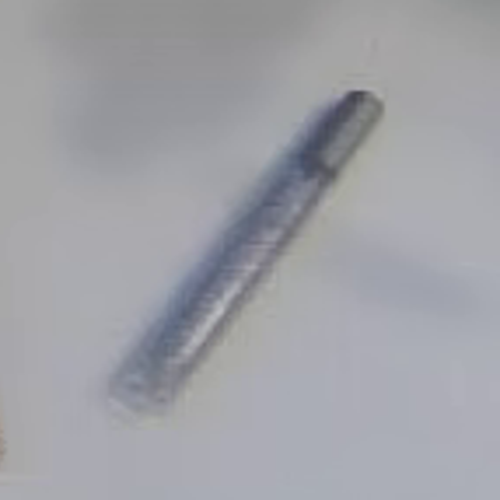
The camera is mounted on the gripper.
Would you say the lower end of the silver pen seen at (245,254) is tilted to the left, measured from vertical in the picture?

yes

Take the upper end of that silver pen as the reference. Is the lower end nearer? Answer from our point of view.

yes

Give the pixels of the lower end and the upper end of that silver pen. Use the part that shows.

(129,410) and (365,92)

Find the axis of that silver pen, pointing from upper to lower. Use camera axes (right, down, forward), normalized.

x=-0.50, y=0.73, z=-0.46

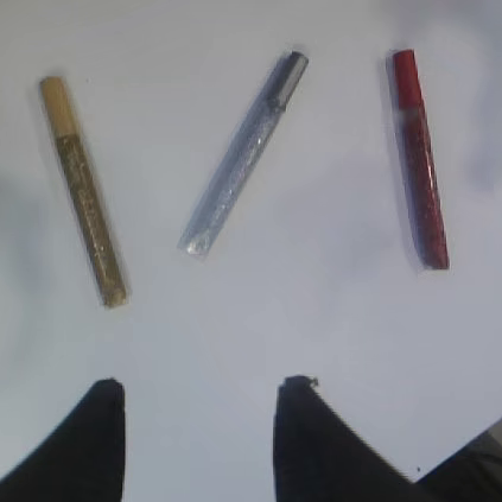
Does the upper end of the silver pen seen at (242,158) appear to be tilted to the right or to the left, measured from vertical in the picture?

to the right

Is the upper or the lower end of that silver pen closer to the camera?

the lower end

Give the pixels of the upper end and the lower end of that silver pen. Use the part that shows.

(298,52) and (191,254)

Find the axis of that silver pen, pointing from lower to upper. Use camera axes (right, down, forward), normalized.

x=0.47, y=-0.88, z=0.07

